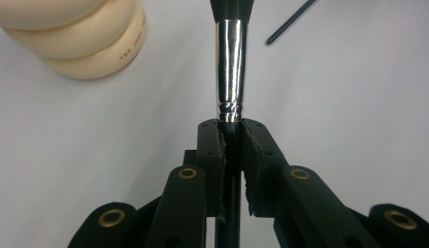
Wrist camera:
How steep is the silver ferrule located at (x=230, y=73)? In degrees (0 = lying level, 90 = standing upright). 21°
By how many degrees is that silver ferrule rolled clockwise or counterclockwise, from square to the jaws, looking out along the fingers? 1° CW
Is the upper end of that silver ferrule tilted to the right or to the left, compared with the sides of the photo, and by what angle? 1° right
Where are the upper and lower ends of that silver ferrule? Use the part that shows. (x=231, y=20) and (x=229, y=121)
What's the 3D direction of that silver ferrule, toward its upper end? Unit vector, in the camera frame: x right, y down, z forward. x=0.02, y=-1.00, z=-0.09
